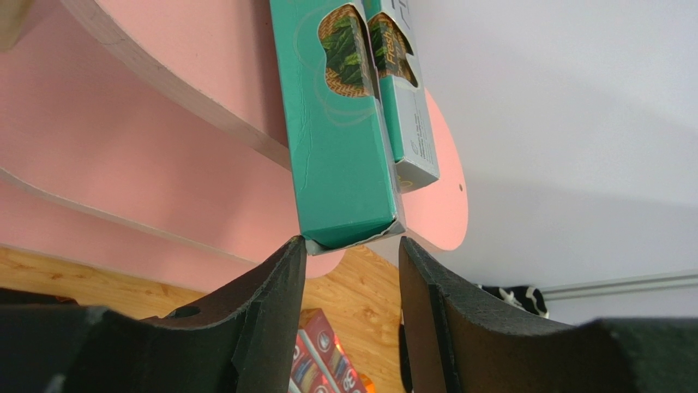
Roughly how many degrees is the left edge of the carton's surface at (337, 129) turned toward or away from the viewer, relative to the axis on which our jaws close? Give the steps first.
Normal (right, down, forward): [-0.24, -0.24, -0.94]
Line between the fingertips: [1.00, 0.01, -0.02]
Result: away by 13 degrees
